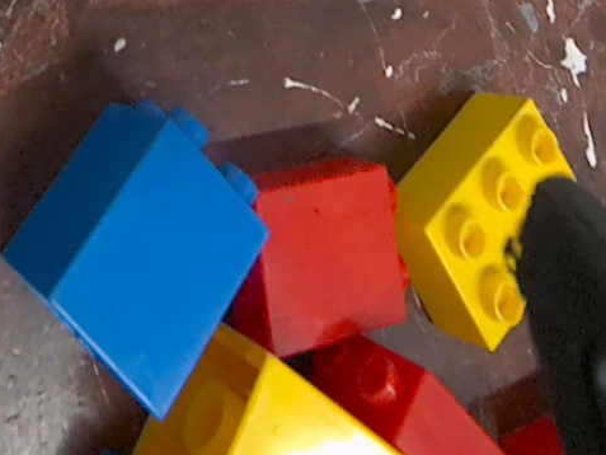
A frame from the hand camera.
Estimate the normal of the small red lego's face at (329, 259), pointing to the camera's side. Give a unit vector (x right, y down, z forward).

[0.56, 0.19, -0.81]

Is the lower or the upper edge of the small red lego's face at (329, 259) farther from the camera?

lower

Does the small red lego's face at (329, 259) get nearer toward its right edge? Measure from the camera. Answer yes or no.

no

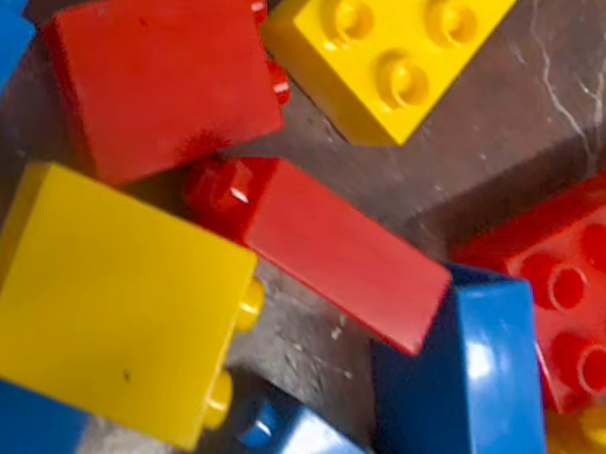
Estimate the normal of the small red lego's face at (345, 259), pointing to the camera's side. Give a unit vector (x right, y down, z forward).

[0.41, 0.08, -0.91]

